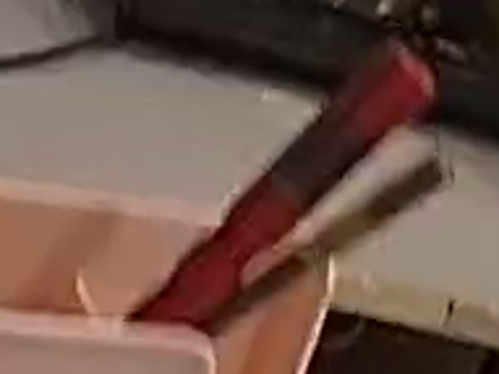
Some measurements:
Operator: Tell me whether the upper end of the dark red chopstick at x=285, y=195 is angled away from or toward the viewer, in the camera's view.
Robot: Toward
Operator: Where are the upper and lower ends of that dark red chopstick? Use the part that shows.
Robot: x=418, y=55 and x=150, y=336
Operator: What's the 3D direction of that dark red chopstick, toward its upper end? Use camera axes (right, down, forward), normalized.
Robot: [0.66, -0.70, -0.26]
